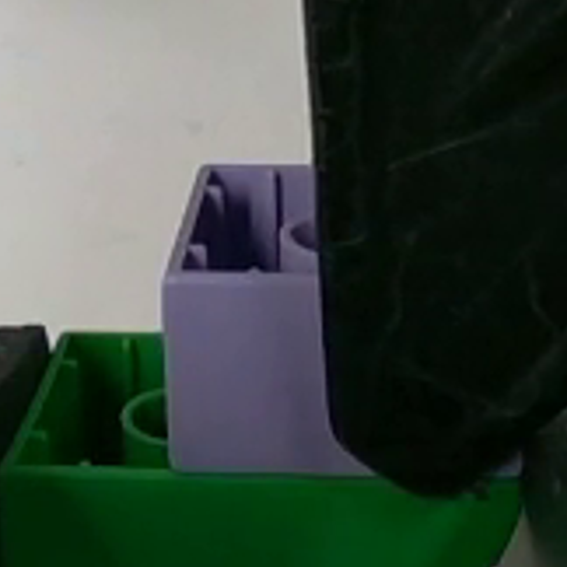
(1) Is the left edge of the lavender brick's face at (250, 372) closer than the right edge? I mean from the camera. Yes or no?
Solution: no
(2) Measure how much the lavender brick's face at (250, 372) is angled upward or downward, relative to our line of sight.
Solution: down by 24 degrees
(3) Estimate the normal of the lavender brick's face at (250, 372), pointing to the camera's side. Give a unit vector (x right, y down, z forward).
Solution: x=-0.14, y=0.34, z=-0.93
